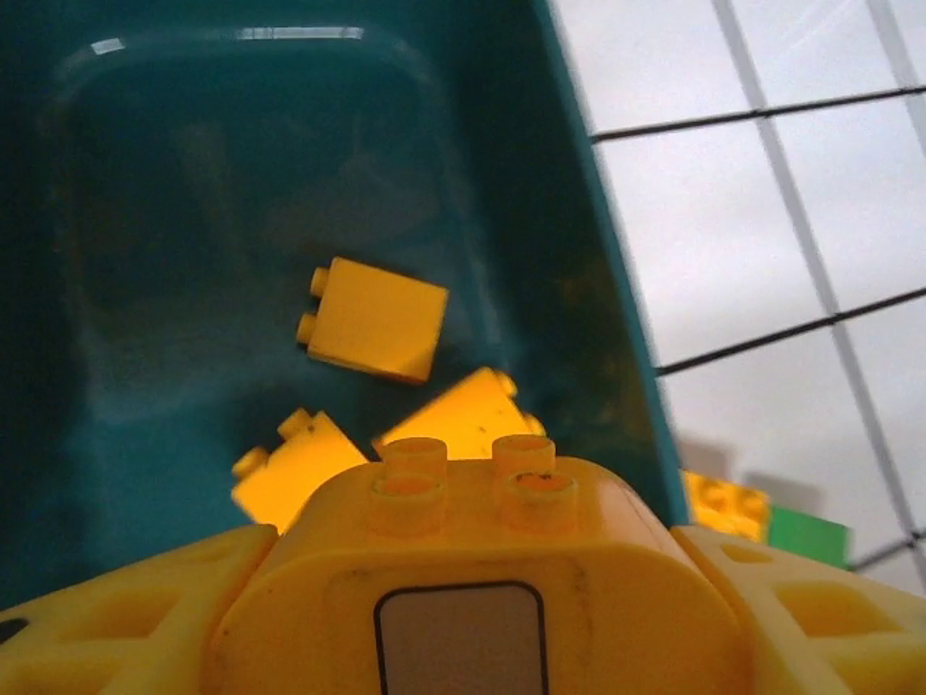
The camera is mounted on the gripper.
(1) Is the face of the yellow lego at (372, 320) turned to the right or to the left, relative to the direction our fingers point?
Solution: to the right
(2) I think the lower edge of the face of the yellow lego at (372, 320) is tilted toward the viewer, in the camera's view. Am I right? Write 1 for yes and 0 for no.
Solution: 1
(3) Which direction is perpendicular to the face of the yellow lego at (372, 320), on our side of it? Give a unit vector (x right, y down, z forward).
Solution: x=0.26, y=-0.16, z=-0.95
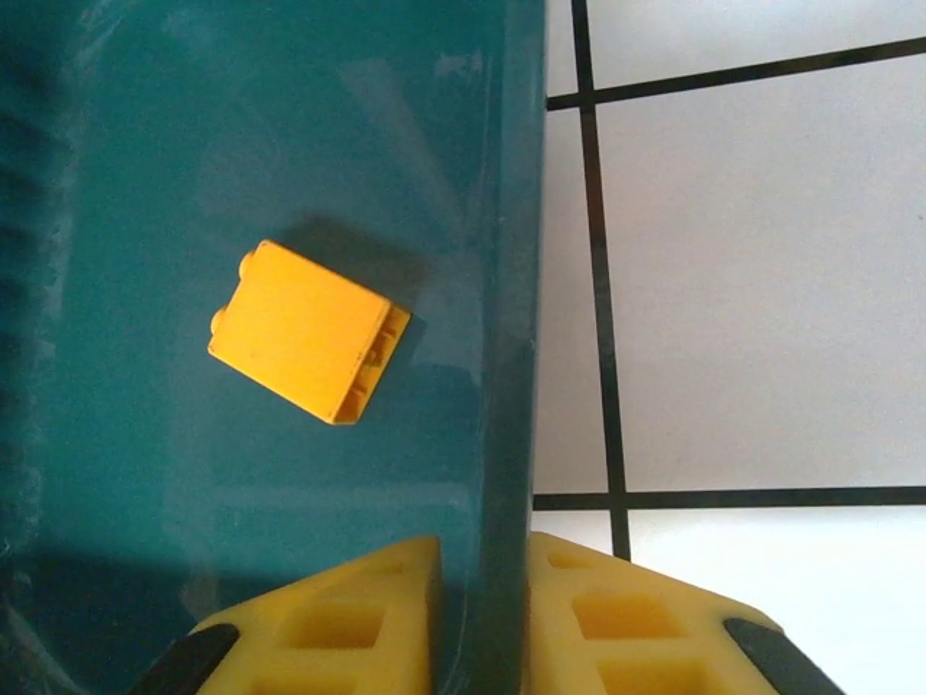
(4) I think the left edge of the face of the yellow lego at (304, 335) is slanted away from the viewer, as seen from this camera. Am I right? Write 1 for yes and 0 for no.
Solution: 1
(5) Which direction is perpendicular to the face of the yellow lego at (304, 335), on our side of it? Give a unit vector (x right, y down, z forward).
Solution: x=-0.17, y=-0.13, z=-0.98
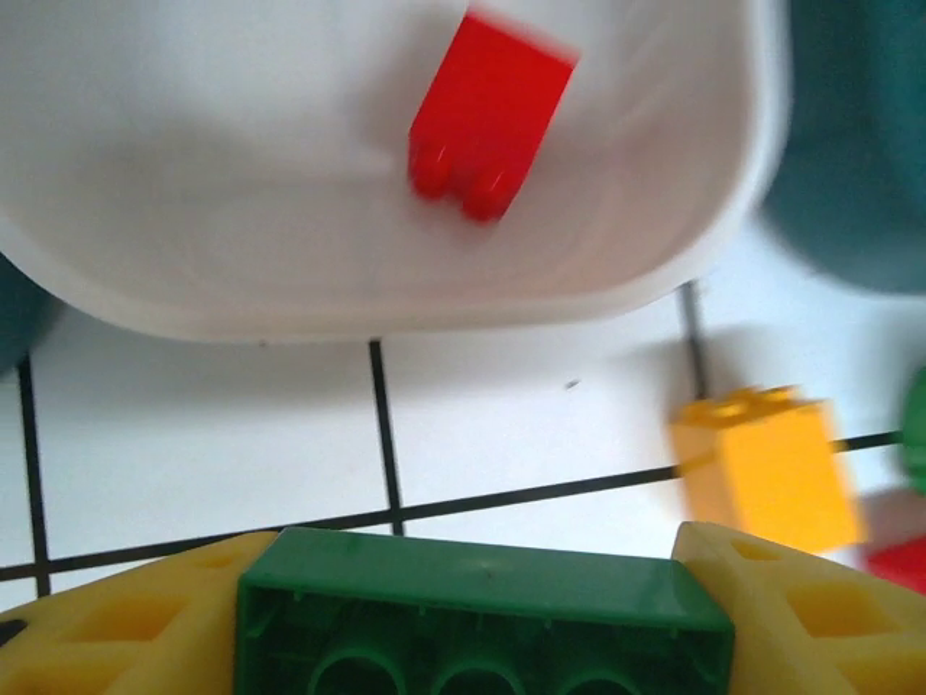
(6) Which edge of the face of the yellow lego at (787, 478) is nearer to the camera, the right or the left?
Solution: the left edge
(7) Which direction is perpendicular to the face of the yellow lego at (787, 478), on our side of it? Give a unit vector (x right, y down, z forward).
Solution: x=0.07, y=-0.06, z=-1.00
